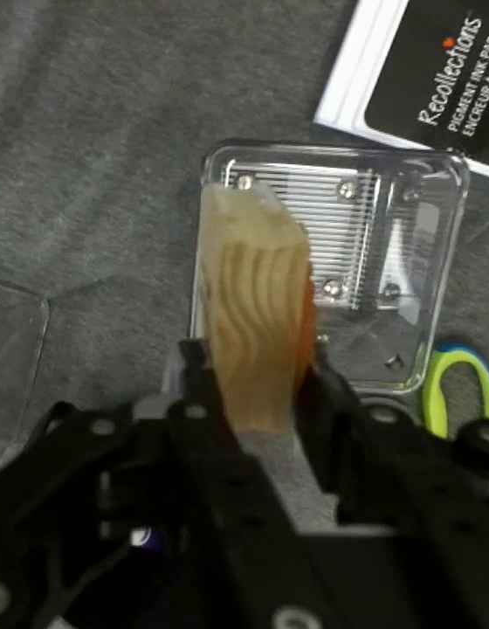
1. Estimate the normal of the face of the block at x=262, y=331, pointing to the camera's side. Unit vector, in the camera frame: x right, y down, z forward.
x=0.17, y=0.25, z=-0.95
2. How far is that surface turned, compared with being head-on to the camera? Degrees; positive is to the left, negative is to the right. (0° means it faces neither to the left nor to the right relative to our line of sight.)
-12
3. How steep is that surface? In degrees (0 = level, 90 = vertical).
7°
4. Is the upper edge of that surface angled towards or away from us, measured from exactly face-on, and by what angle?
towards by 16°
